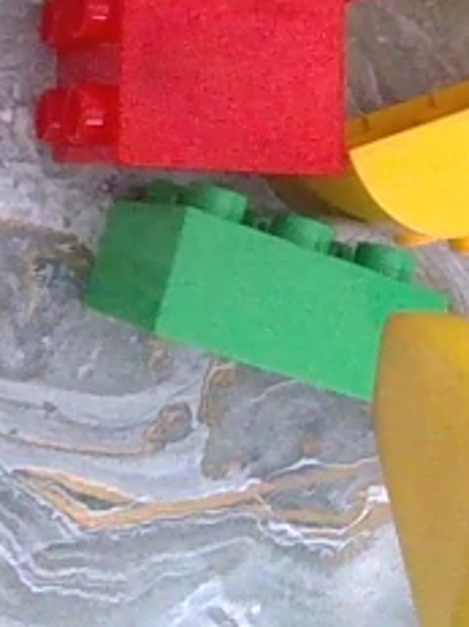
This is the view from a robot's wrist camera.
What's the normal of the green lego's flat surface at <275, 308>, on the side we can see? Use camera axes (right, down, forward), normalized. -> (0.44, 0.14, -0.89)
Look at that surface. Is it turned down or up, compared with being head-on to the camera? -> Down.
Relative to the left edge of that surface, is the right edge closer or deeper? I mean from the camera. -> Deeper.
